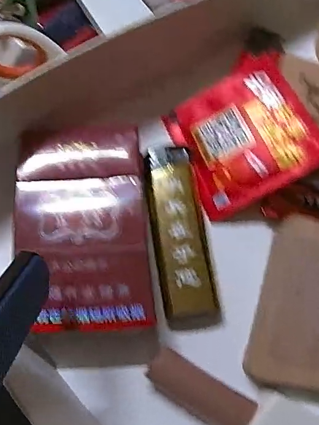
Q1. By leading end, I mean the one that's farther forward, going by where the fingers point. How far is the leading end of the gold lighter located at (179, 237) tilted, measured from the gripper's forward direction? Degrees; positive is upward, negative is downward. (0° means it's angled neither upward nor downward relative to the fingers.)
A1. 46

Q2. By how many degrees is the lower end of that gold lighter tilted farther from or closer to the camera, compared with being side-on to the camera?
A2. closer by 16°

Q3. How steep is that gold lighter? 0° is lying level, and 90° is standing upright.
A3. 2°

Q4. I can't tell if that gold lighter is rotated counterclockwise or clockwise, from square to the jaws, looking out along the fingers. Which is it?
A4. CCW

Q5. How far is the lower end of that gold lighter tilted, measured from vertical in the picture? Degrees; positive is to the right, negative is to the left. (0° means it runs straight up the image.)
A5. 8

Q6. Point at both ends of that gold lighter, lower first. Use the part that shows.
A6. (193, 328) and (167, 145)

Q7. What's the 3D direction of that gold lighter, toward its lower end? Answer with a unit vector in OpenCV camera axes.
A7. [0.11, 0.94, -0.33]

